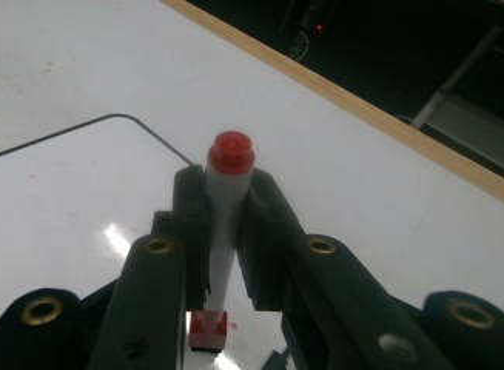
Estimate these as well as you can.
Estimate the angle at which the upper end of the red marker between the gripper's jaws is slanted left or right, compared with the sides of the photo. 6 degrees right.
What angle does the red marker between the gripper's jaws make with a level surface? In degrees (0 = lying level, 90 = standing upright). 74 degrees.
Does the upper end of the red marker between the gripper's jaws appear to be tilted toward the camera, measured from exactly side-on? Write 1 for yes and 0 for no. 1
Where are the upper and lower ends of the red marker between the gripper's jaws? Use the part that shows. column 234, row 131 and column 210, row 350
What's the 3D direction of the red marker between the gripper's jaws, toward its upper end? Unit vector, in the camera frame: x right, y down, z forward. x=0.13, y=-0.86, z=-0.50
